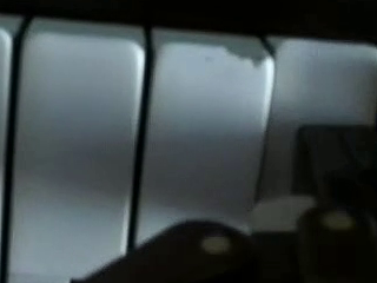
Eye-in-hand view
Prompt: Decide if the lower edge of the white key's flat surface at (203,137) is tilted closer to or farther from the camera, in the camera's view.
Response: farther

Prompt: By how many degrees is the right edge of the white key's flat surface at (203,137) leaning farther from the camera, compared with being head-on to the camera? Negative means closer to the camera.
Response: 5

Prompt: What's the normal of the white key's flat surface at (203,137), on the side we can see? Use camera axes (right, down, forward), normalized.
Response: (0.07, 0.31, -0.95)

